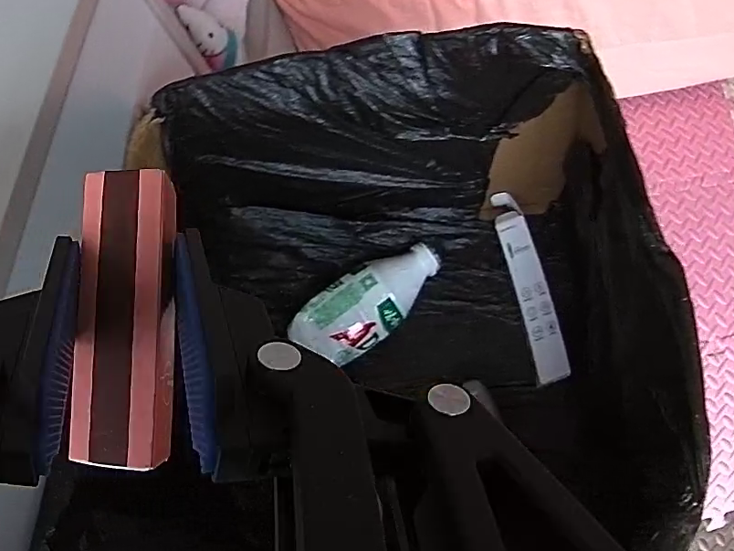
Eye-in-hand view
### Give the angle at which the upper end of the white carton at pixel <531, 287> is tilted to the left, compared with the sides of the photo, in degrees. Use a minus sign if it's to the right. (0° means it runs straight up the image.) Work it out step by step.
Ends: upper <498, 194>; lower <556, 382>
Result: 17

